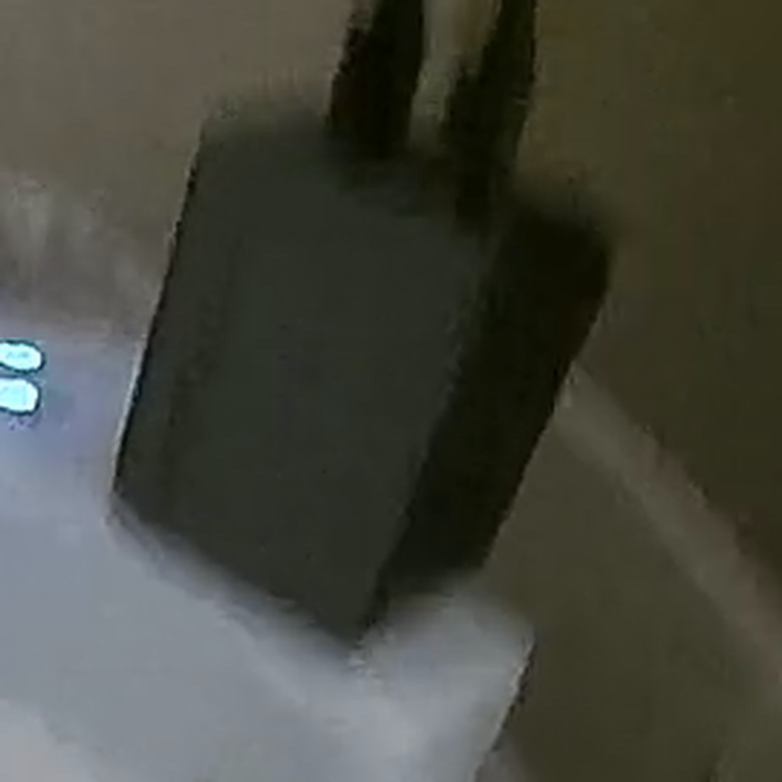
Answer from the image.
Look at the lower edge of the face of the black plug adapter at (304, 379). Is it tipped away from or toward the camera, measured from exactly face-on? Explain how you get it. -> Normal (right, down, forward): [-0.44, 0.24, -0.86]
Result: away
